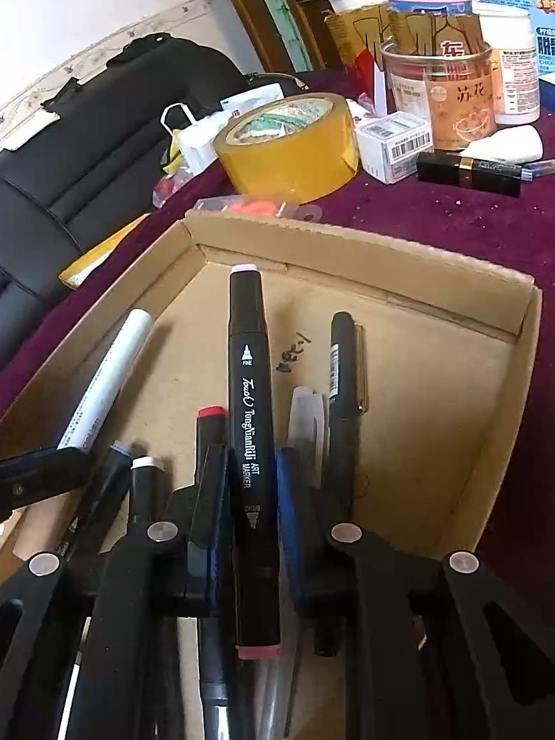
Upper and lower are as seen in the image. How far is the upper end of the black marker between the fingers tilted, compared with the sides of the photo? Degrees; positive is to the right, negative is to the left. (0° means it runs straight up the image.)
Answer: -2
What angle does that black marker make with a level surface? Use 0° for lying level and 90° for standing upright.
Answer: 7°
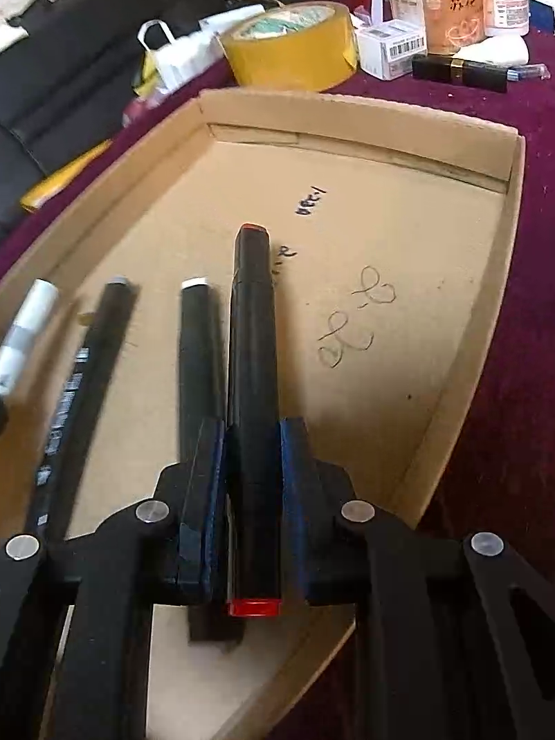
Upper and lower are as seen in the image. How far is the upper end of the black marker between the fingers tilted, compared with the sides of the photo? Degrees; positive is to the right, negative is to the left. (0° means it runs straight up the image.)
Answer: -1
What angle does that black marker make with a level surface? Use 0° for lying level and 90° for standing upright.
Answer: 9°
